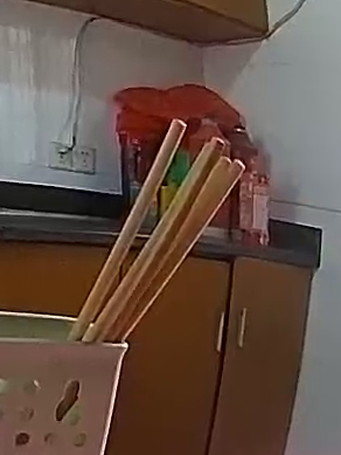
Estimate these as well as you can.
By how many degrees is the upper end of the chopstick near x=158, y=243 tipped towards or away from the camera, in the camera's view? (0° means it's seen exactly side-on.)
3° away
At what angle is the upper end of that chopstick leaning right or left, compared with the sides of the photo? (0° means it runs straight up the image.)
31° right
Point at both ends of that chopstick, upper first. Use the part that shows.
x=220, y=138 and x=91, y=347
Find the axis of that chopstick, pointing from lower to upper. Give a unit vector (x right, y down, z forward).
(0.56, -0.83, 0.07)
